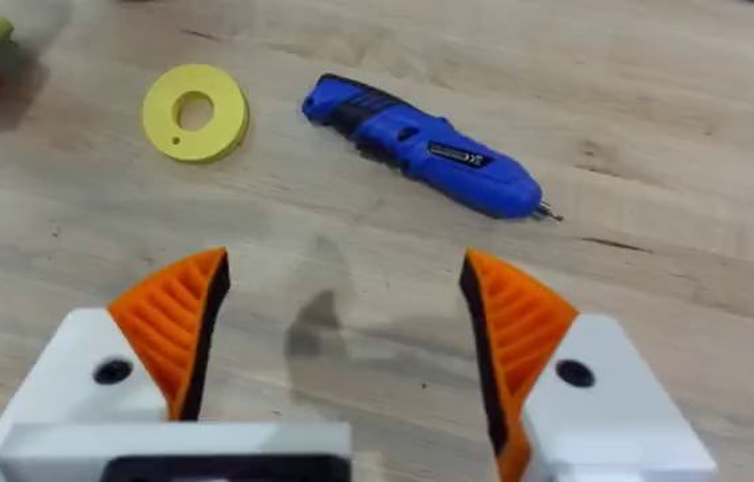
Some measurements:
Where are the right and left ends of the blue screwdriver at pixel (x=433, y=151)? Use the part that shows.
(x=561, y=221) and (x=311, y=85)
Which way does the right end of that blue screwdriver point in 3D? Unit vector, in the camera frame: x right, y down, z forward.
(0.85, 0.51, -0.10)
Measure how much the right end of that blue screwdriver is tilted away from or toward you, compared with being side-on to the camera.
Toward me by 6 degrees
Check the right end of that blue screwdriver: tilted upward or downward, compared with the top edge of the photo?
Downward
